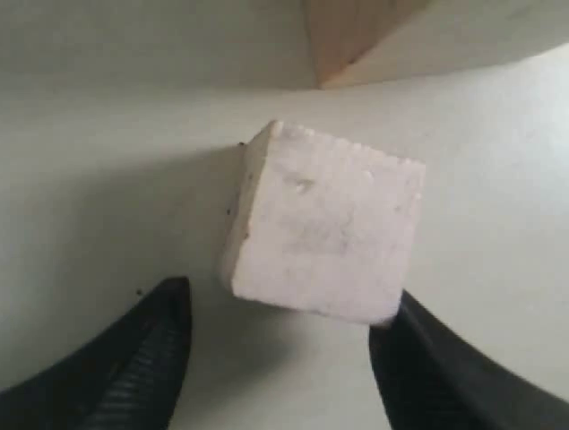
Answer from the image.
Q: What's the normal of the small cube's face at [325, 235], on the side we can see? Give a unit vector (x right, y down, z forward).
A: x=0.20, y=-0.02, z=-0.98
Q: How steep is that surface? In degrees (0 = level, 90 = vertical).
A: 3 deg
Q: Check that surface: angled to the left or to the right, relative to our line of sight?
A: Right
